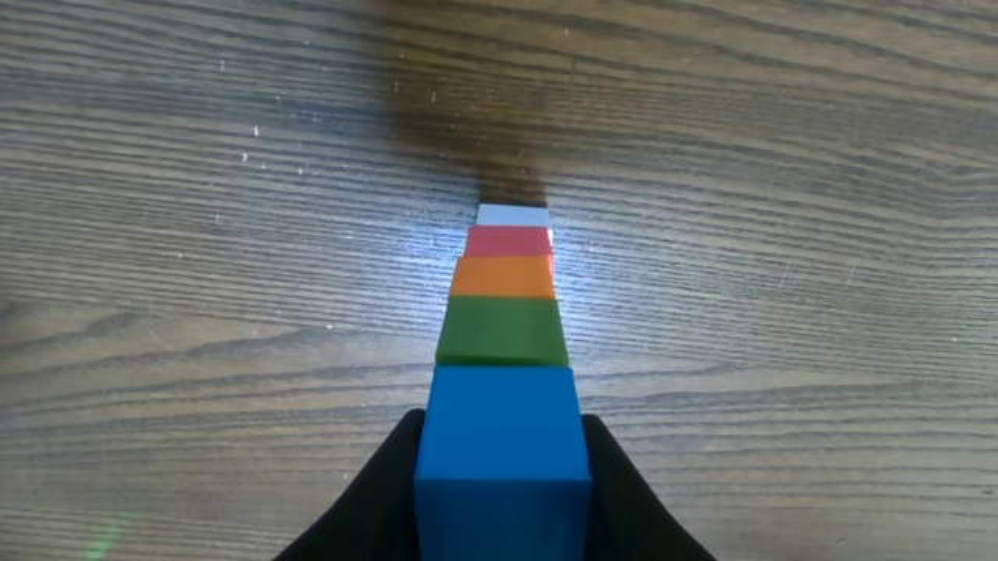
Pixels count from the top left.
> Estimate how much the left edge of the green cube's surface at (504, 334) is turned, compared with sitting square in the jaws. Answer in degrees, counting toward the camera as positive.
-2
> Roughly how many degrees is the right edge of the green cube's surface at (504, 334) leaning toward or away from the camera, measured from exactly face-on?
toward the camera by 1 degree
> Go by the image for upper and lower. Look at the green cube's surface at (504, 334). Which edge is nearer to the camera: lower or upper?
the lower edge
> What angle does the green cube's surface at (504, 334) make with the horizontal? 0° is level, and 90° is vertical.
86 degrees
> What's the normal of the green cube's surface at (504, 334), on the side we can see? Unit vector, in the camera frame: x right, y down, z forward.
x=-0.02, y=-0.89, z=-0.46
